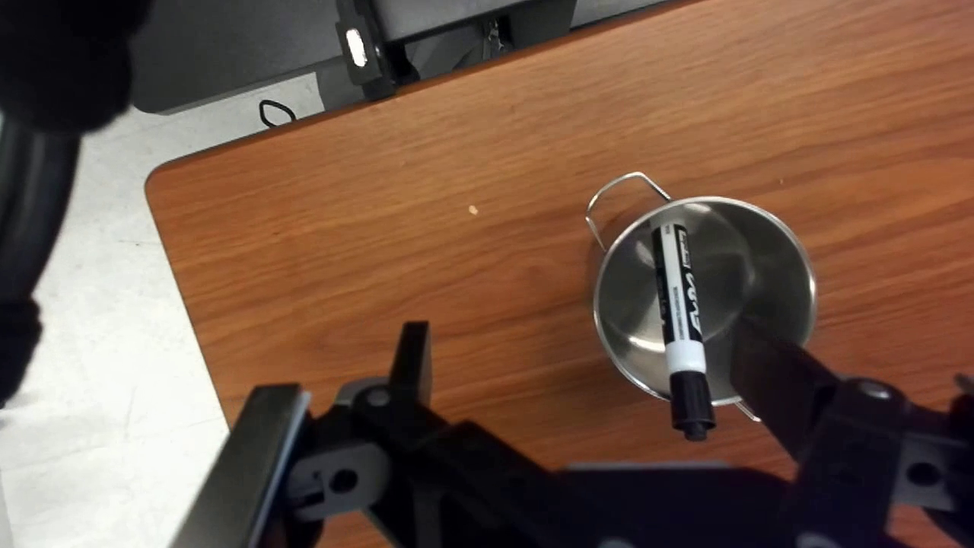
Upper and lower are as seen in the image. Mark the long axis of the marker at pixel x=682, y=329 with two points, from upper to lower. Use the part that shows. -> x=668, y=222 and x=696, y=441
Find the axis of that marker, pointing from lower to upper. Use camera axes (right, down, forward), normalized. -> x=0.07, y=-0.85, z=0.52
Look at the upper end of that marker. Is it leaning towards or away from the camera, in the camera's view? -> Away from the camera.
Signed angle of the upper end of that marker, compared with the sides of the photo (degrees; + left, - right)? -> 7
